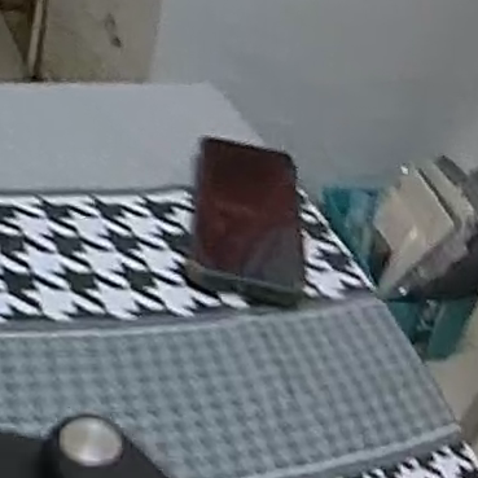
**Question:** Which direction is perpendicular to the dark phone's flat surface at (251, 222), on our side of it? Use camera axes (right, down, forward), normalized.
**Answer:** [0.27, -0.80, -0.53]

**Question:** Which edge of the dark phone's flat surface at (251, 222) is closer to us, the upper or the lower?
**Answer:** lower

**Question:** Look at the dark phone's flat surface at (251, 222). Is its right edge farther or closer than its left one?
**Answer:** farther

